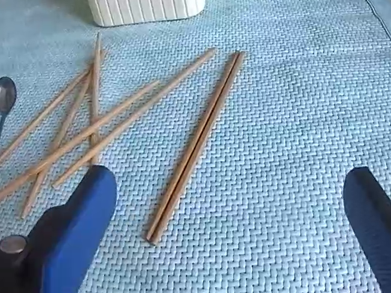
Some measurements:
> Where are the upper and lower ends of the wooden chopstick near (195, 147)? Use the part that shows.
(241, 51) and (149, 242)
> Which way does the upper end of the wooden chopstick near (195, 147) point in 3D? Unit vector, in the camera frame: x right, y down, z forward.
[0.35, -0.74, 0.57]
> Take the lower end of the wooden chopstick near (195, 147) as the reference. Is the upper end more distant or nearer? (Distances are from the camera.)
More distant
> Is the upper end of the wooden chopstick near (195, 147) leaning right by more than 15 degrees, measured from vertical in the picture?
Yes
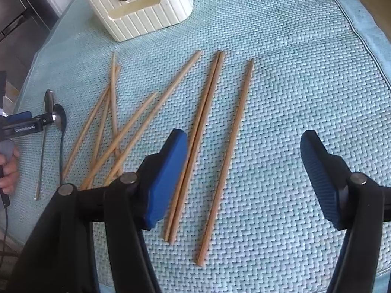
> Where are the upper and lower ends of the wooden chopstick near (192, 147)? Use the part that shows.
(221, 51) and (169, 243)
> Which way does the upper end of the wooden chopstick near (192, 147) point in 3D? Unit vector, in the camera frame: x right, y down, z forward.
[0.26, -0.93, 0.26]
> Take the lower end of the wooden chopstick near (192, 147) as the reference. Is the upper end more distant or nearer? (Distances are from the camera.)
More distant
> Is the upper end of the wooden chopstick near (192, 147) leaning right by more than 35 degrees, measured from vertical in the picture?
No
